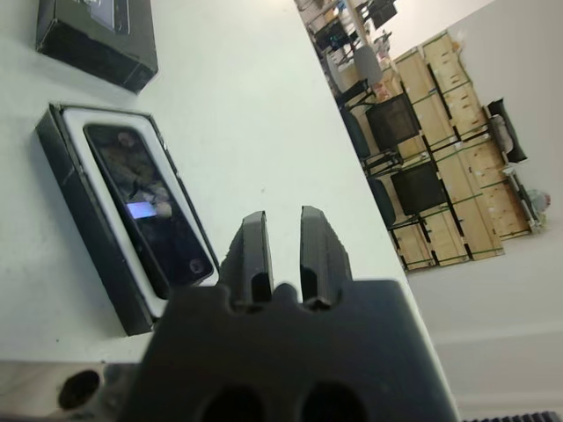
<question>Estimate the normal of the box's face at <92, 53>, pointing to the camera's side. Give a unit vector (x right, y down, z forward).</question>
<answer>x=0.28, y=0.90, z=-0.33</answer>
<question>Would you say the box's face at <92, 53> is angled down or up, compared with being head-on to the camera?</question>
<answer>Down.</answer>
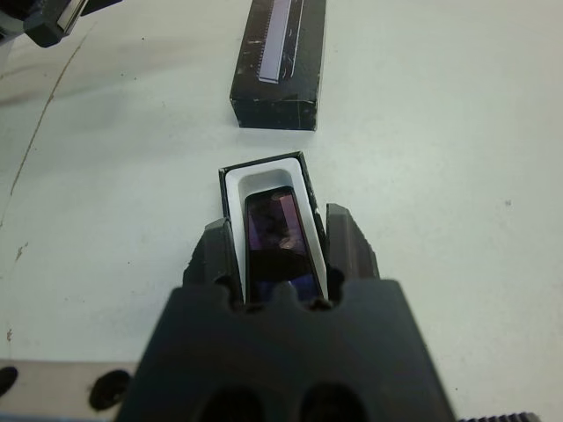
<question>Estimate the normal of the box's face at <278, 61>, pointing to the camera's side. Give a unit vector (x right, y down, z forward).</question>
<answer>x=-0.11, y=-0.37, z=-0.92</answer>
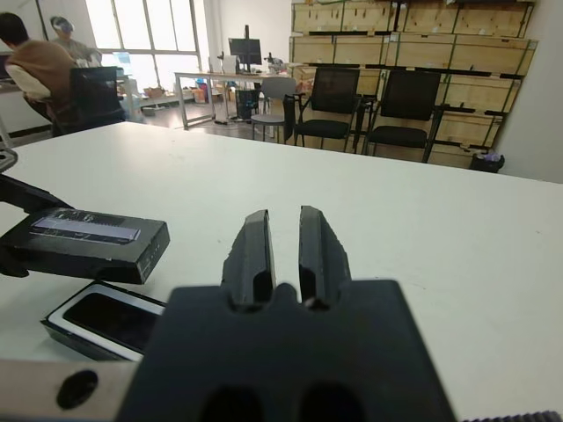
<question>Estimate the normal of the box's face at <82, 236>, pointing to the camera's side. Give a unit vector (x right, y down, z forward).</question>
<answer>x=0.11, y=-0.80, z=-0.59</answer>
